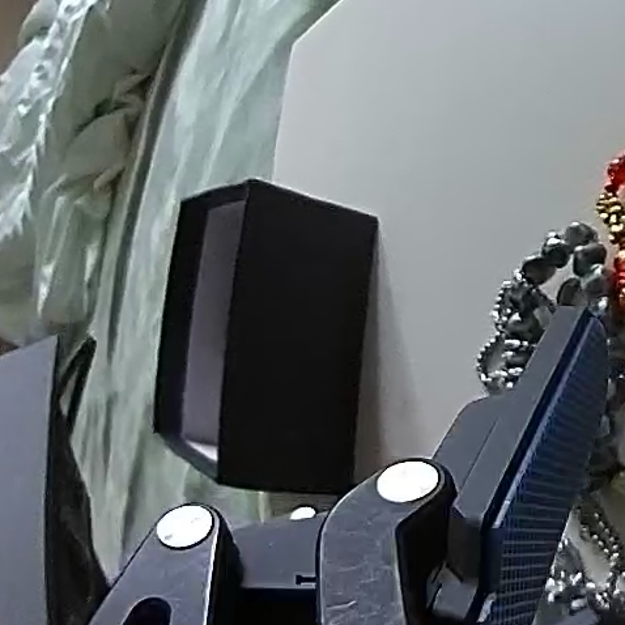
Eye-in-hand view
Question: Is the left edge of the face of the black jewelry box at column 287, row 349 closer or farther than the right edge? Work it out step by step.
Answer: Normal (right, down, forward): (0.43, 0.02, -0.90)
Result: closer

